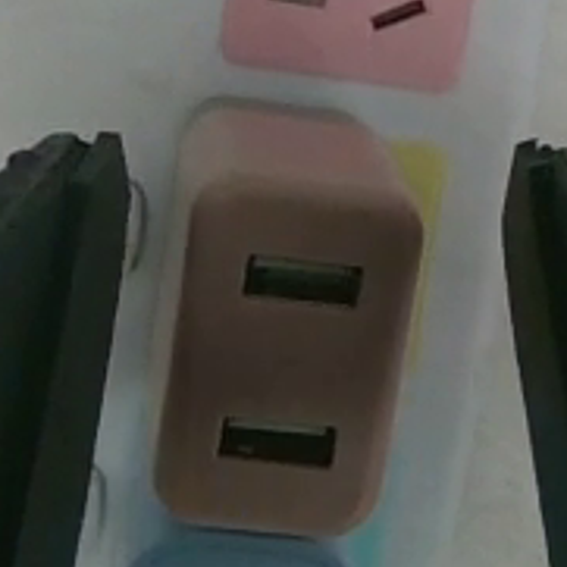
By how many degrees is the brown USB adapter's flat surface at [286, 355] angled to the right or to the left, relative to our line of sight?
Right by 4 degrees.
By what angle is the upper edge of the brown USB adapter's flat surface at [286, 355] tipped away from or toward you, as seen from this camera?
Toward by 23 degrees.
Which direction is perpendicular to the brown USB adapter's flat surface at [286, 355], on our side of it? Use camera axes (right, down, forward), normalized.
(0.07, 0.34, -0.94)
